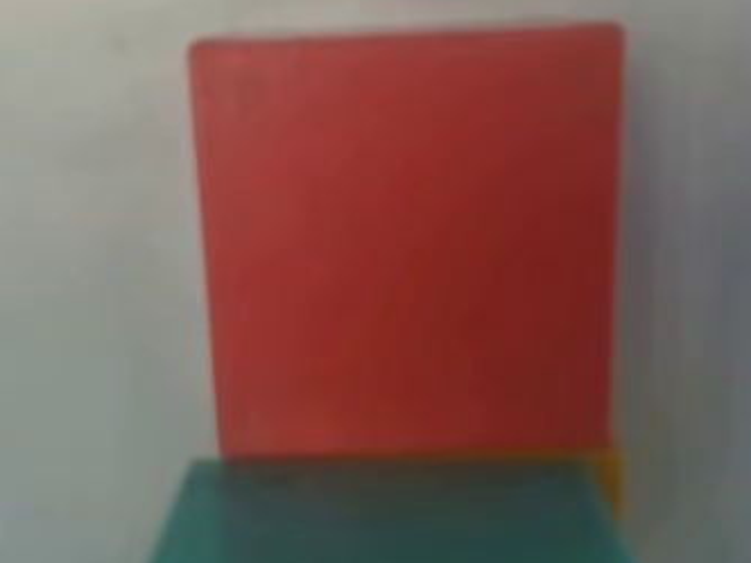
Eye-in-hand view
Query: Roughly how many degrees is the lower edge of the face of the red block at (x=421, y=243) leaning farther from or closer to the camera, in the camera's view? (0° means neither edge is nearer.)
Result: Farther by 5°.
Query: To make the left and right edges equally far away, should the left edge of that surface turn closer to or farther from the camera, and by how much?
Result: Turn it farther from the camera by 6°.
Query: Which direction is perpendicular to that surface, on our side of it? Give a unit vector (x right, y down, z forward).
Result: [0.07, 0.12, -0.99]
